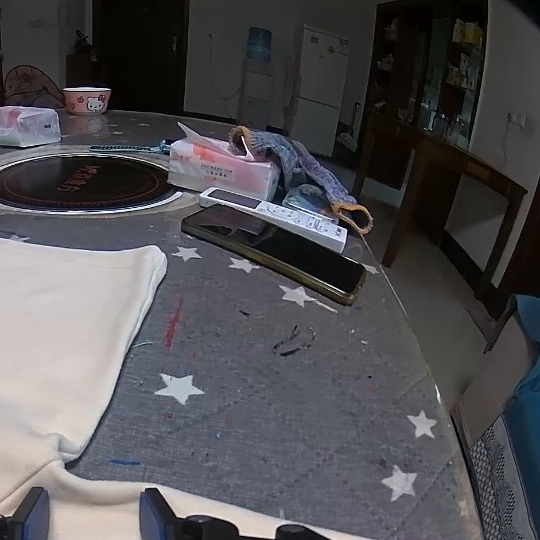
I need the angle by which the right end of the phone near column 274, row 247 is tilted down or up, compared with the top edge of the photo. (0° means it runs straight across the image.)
24 degrees down
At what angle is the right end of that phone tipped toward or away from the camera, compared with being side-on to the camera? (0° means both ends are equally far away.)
15 degrees toward
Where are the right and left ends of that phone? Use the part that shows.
column 359, row 290 and column 185, row 211
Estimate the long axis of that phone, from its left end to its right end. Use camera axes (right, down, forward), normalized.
(0.89, 0.39, -0.24)
